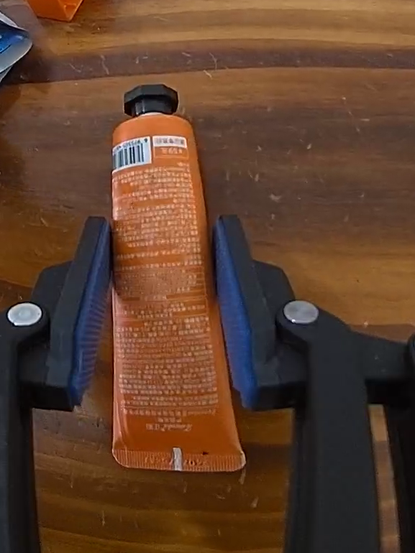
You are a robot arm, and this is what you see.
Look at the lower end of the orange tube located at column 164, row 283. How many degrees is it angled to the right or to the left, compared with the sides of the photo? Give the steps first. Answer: Ends: lower column 174, row 477; upper column 154, row 84
Result: Right by 3 degrees
